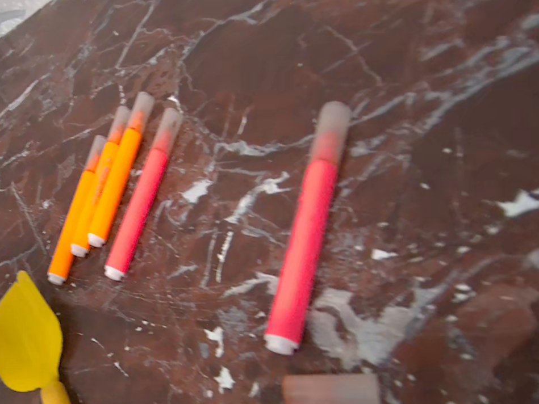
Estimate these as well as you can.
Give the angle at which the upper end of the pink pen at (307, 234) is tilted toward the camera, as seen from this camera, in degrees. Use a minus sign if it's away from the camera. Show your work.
Ends: upper (337, 101); lower (280, 354)
Axis, lower to upper (right, down, forward): [0.19, -0.87, 0.46]
Result: -26
